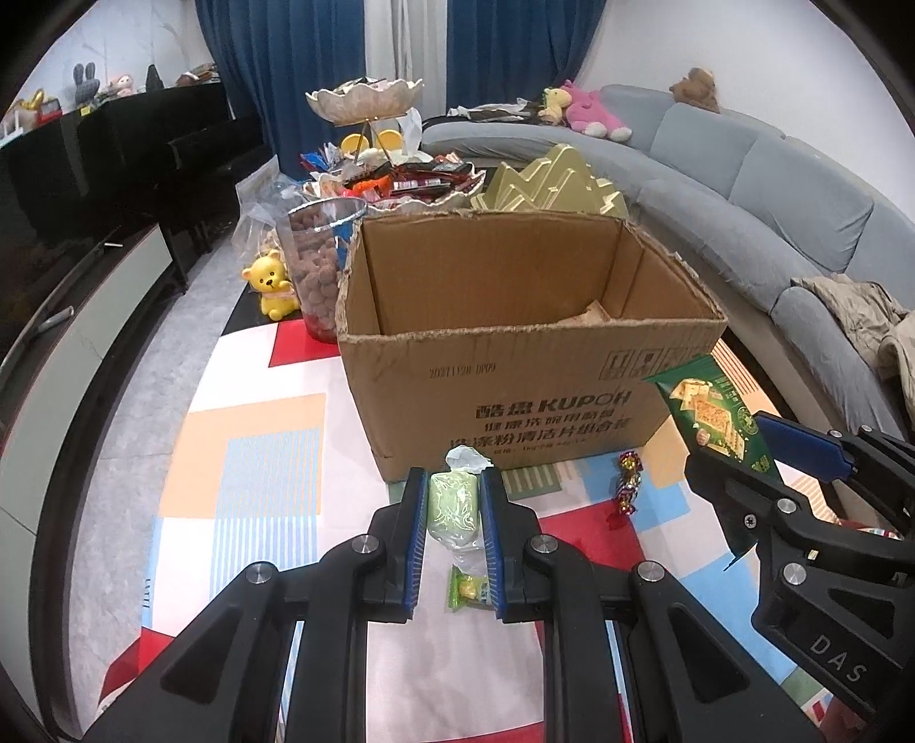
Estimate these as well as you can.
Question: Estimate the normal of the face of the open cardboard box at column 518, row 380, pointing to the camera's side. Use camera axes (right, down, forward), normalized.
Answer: [0.13, 0.74, -0.66]

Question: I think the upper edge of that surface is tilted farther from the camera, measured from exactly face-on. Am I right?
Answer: No

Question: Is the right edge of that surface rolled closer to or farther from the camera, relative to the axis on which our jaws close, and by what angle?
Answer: 7° farther from the camera

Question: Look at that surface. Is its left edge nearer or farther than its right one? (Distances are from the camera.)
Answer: Nearer

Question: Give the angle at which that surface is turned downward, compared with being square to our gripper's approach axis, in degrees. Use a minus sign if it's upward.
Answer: 35

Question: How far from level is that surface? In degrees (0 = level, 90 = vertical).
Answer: 89°

